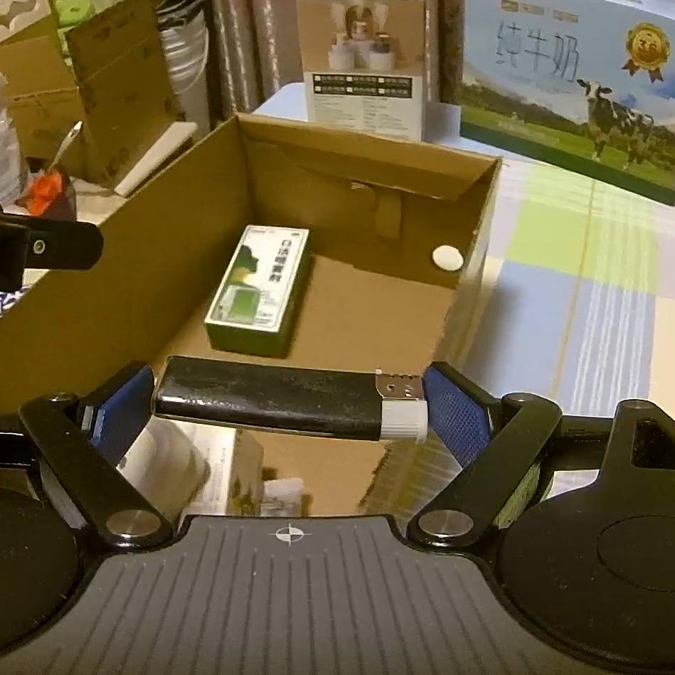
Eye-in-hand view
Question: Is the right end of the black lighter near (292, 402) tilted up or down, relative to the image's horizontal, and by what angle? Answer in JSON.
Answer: {"direction": "down", "degrees": 5}

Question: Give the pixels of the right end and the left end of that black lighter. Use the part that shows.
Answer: (429, 410) and (156, 387)

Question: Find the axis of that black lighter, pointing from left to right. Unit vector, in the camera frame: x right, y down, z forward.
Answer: (1.00, 0.08, 0.05)

